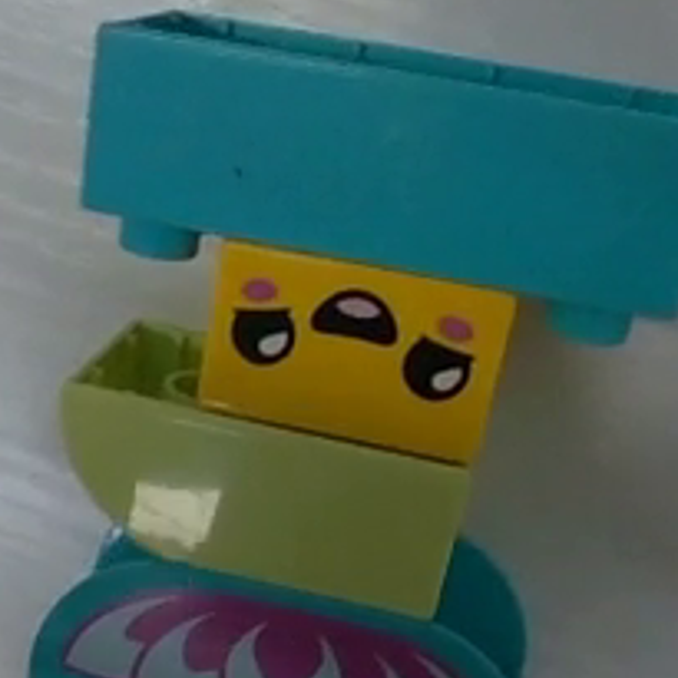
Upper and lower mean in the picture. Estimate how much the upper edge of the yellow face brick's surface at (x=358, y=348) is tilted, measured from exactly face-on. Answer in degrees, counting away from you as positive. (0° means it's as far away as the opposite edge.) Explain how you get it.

Normal (right, down, forward): x=-0.12, y=0.25, z=-0.96
Result: -15

